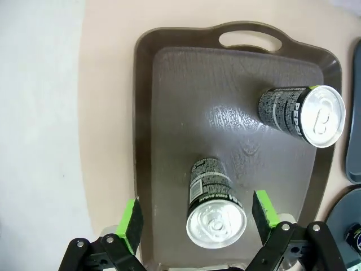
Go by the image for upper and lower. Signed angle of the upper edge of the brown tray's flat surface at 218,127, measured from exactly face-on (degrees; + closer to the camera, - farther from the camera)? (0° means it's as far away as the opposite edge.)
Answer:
11
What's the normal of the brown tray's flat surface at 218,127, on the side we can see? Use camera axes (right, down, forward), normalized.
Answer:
[-0.03, 0.22, -0.97]
